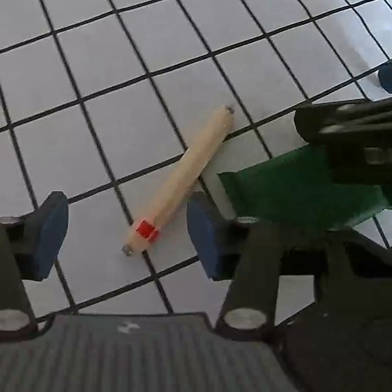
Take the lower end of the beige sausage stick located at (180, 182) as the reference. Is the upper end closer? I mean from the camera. no
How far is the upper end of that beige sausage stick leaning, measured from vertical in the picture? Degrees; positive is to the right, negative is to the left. 35
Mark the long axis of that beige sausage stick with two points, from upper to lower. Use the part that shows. (230, 106) and (126, 255)
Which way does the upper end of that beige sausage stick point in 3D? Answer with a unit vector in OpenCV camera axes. (0.52, -0.79, 0.32)
